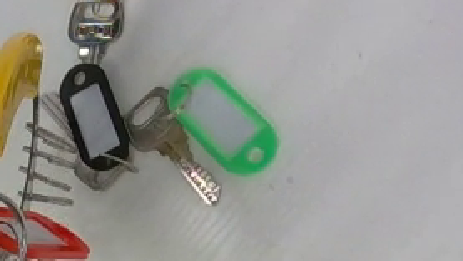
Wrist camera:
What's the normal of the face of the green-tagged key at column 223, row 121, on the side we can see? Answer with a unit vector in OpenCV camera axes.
(-0.20, -0.21, -0.96)

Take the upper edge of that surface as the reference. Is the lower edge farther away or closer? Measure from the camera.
closer

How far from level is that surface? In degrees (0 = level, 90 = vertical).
0°

